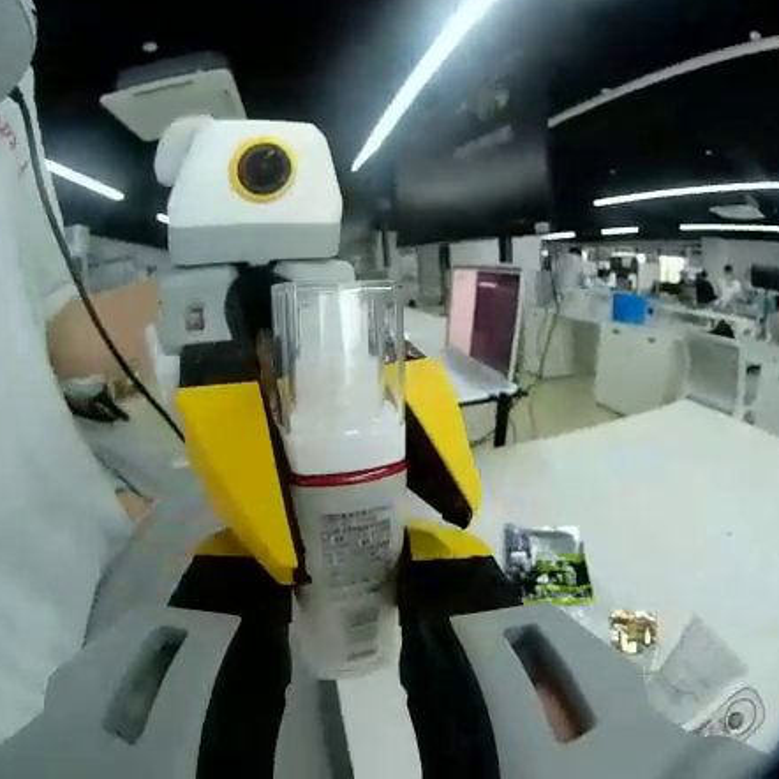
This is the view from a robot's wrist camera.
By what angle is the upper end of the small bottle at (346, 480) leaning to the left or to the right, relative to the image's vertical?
left by 2°
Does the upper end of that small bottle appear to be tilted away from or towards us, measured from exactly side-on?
towards
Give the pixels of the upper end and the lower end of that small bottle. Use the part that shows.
(340, 280) and (353, 677)
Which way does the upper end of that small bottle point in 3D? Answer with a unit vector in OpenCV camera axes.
[-0.01, -0.97, -0.24]
